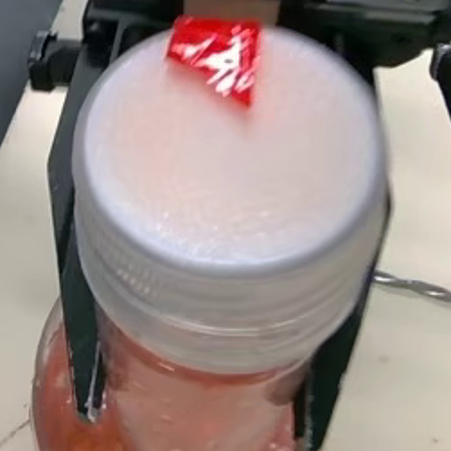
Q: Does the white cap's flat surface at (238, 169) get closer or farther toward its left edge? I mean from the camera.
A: Closer
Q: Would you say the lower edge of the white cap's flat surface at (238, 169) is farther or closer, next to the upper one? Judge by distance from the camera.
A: Closer
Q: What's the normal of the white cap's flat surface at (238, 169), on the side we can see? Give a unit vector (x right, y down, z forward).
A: (0.11, -0.51, -0.86)
